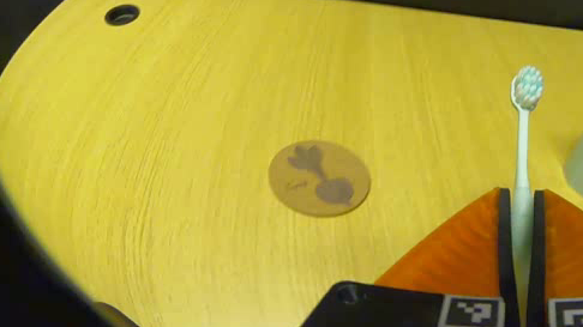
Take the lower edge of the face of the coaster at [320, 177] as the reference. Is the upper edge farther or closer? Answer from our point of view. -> farther
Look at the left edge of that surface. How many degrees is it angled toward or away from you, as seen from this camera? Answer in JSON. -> {"direction": "away", "degrees": 2}
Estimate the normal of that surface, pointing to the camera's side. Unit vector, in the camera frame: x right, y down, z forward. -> (-0.07, -0.59, -0.80)
